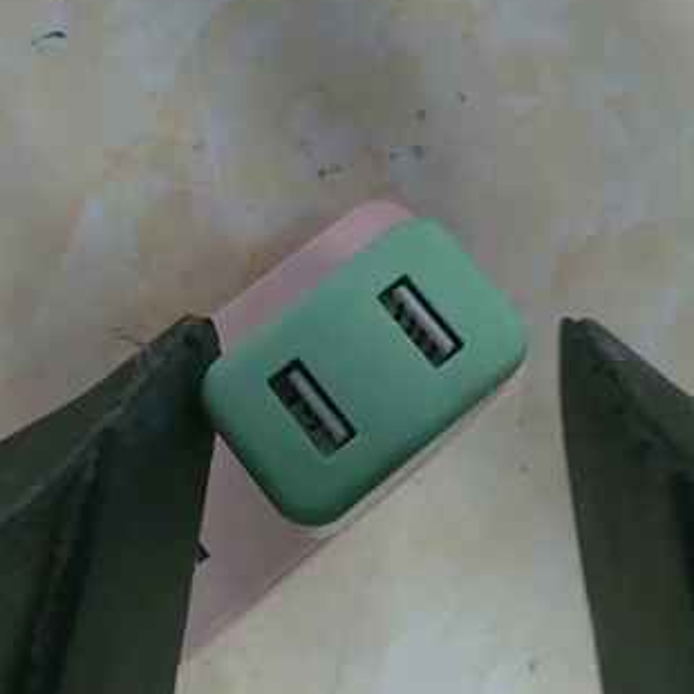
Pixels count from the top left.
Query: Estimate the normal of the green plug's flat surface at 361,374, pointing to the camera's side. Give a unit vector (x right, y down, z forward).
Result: x=-0.05, y=-0.01, z=-1.00
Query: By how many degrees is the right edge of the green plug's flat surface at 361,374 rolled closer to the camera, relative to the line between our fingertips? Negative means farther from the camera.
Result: 1
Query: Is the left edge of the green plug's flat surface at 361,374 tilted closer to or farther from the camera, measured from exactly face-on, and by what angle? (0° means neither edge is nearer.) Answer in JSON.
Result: {"direction": "farther", "degrees": 2}
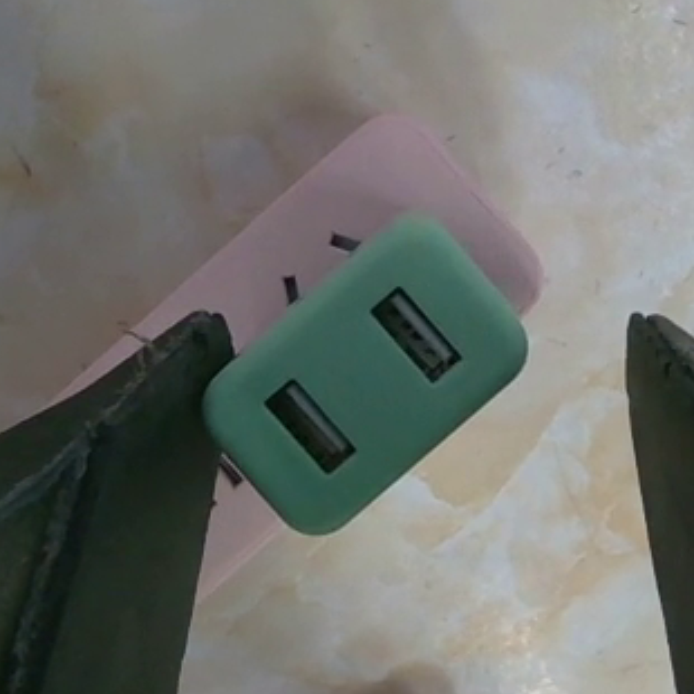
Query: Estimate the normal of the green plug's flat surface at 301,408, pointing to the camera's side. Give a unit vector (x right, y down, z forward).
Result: x=-0.13, y=0.20, z=-0.97
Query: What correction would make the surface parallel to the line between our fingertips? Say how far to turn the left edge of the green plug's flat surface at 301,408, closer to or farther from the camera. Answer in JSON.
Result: {"turn": "closer", "degrees": 3}
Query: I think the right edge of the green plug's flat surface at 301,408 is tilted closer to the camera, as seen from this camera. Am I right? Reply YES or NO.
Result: YES
